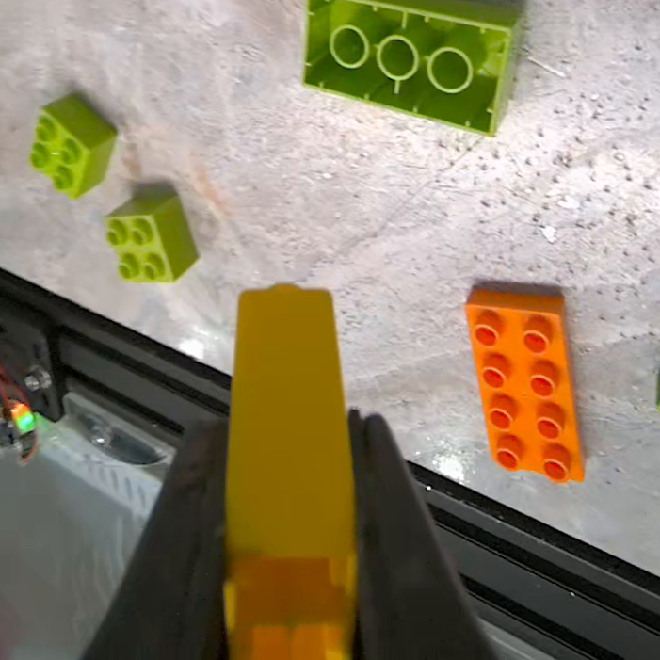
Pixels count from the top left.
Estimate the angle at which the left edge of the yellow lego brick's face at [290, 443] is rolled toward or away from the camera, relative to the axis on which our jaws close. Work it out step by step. Normal (right, down, forward): x=0.07, y=-0.70, z=-0.71
Line between the fingertips: x=1.00, y=0.00, z=0.08
Result: 1 degree toward
